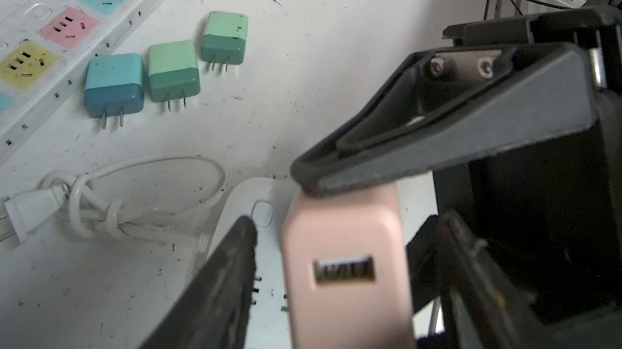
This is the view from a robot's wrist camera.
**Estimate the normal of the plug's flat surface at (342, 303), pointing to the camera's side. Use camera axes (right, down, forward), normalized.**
[-0.19, 0.31, -0.93]

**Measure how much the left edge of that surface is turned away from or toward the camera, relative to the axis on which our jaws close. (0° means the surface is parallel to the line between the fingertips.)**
6 deg away

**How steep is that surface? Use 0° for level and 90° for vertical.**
40 deg

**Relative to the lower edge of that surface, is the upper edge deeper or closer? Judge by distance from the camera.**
closer

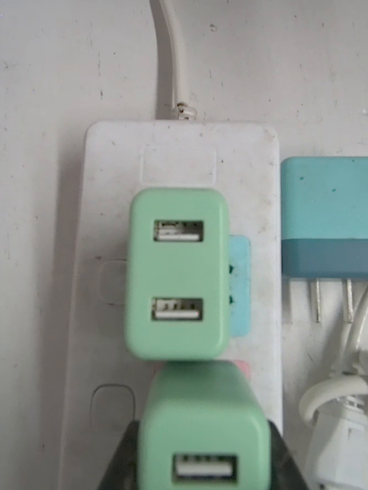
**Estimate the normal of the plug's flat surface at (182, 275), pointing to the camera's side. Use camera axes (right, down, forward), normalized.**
[-0.02, -0.16, -0.99]

